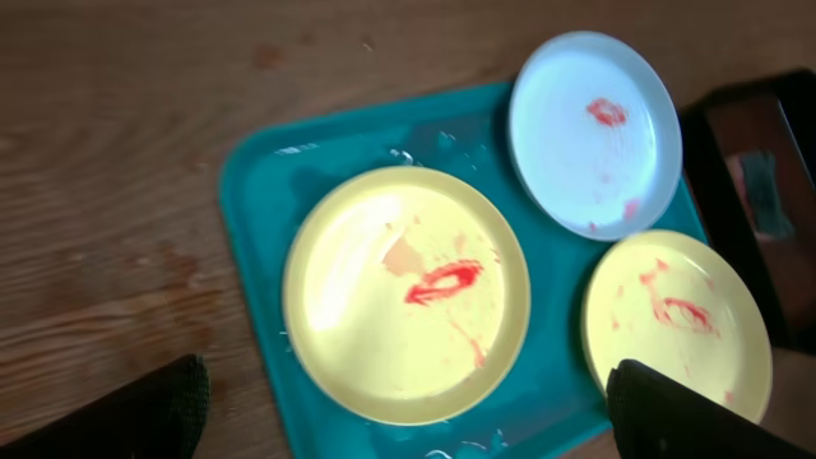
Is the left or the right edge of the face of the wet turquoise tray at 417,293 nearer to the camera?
left
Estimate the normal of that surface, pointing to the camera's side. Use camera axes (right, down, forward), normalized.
x=0.30, y=-0.20, z=-0.93
